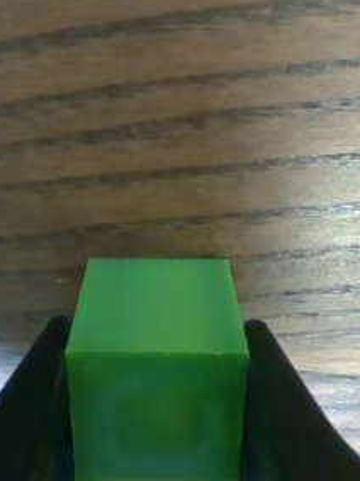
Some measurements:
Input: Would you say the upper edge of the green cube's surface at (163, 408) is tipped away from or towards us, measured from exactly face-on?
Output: towards
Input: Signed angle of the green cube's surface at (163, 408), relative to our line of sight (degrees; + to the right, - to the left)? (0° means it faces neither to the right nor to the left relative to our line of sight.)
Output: 1
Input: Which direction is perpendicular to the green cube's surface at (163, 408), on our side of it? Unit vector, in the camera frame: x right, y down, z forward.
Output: [0.05, 0.39, -0.92]
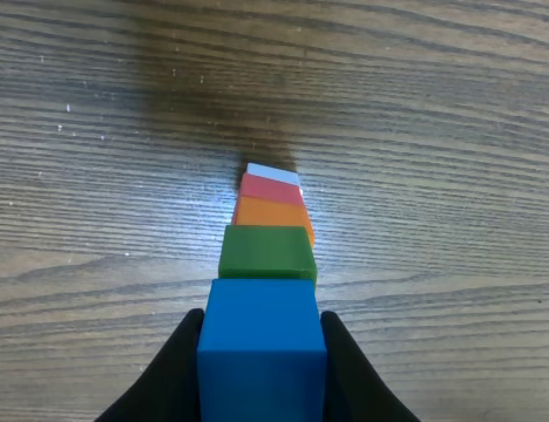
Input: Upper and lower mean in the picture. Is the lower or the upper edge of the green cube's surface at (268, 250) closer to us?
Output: lower
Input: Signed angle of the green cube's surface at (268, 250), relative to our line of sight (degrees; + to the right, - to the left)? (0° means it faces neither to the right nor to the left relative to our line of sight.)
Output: 5
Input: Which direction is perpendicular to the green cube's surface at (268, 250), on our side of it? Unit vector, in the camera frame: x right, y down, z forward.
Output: [0.05, -0.88, -0.46]
